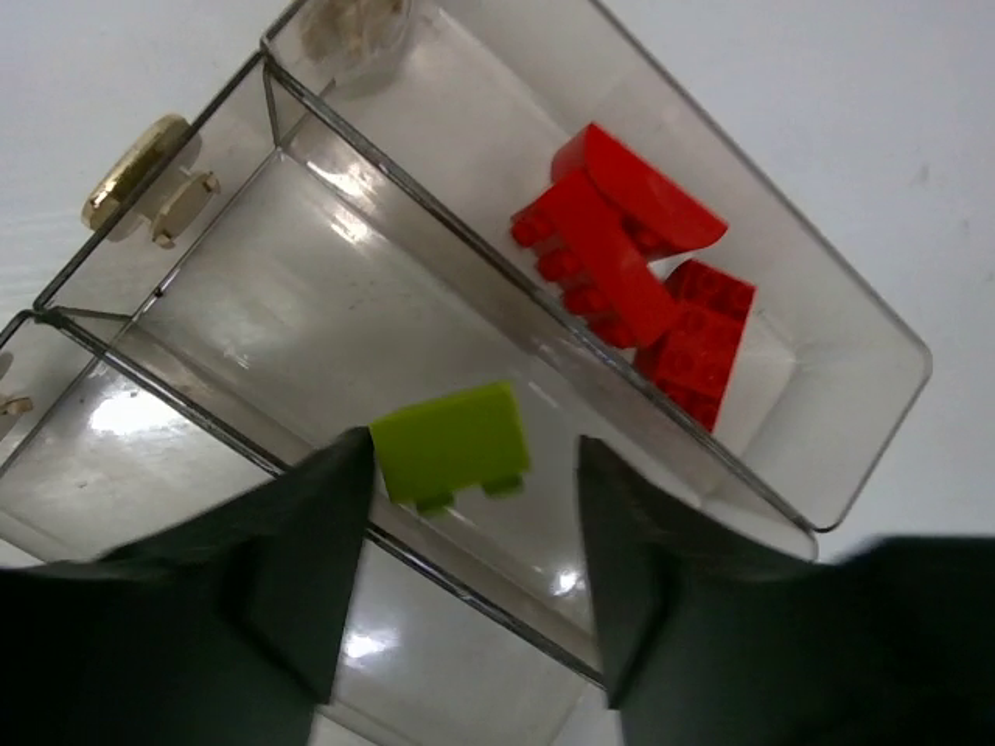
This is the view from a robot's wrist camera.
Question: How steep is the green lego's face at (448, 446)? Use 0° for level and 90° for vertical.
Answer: 13 degrees

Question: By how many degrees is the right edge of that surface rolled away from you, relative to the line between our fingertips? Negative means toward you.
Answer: 4

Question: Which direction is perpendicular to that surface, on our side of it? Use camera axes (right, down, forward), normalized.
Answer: [0.07, 0.05, -1.00]

